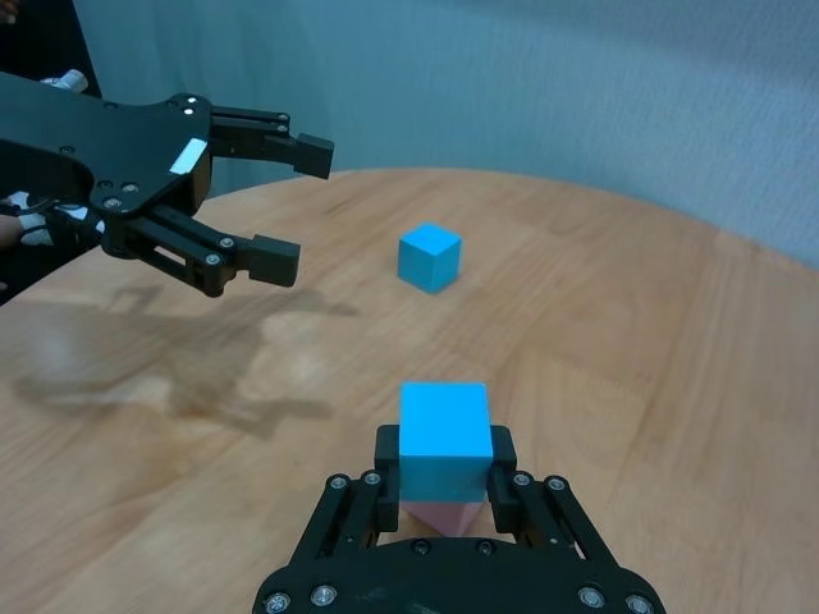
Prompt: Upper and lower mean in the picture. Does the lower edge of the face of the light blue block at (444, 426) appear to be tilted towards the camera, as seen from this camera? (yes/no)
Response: yes

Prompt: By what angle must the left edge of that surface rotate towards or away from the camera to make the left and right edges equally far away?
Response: turn it 4 degrees away from the camera

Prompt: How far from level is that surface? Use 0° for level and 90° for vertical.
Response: 4 degrees

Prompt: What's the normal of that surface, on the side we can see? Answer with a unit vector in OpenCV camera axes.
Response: [0.00, -0.76, -0.65]

